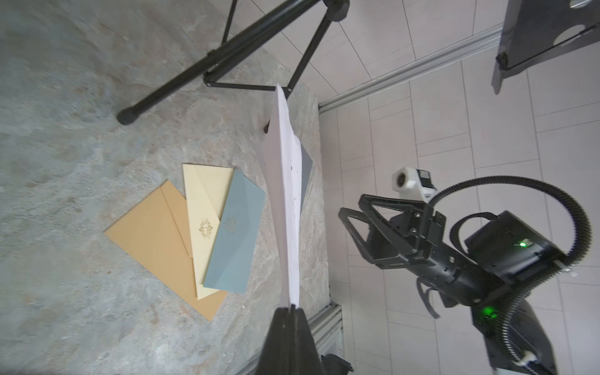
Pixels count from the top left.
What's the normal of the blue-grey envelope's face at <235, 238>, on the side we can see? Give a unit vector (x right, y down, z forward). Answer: [0.83, -0.12, -0.54]
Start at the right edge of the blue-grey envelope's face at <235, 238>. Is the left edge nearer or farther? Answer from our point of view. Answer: Nearer
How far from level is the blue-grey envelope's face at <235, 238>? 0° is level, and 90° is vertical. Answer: 1°
